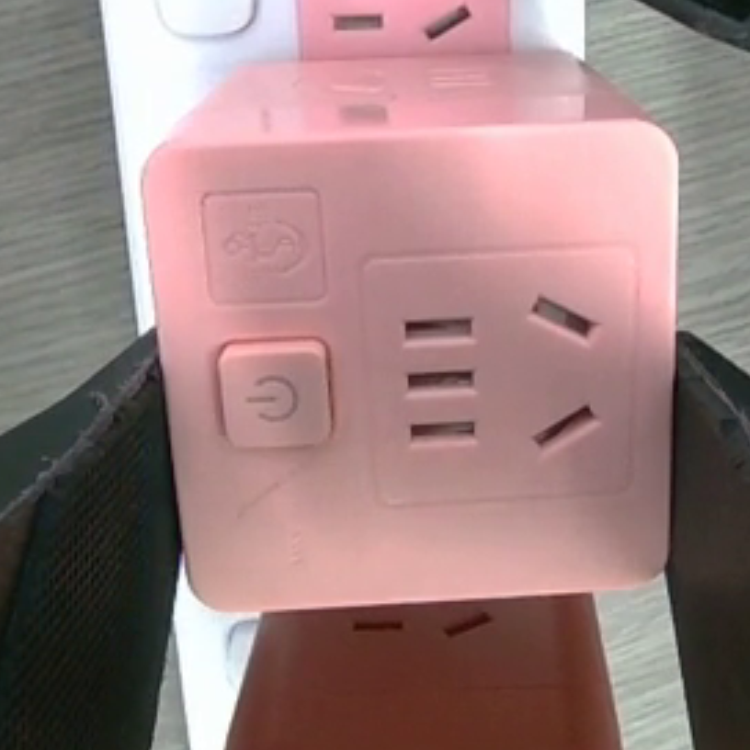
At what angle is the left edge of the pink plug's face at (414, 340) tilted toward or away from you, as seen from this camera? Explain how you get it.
Normal (right, down, forward): x=-0.03, y=0.36, z=-0.93
Result: 0 degrees

